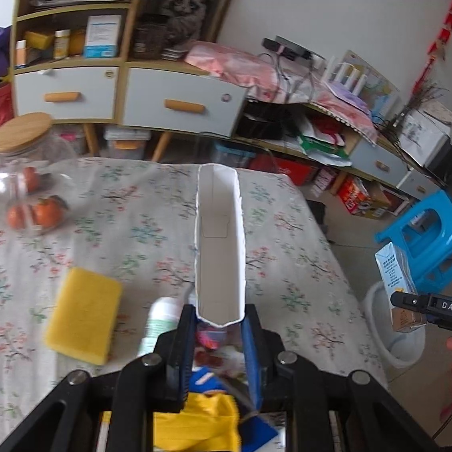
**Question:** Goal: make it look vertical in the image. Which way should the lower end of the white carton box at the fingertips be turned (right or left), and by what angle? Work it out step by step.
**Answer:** Ends: lower x=218, y=327; upper x=220, y=163
Result: Turn it 1 degree right

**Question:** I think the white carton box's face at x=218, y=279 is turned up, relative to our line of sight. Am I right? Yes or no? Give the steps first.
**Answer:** Normal (right, down, forward): x=-0.02, y=-0.53, z=-0.85
Result: Yes

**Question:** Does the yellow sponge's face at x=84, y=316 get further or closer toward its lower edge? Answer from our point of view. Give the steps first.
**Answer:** Normal (right, down, forward): x=0.45, y=-0.62, z=-0.65
Result: Closer

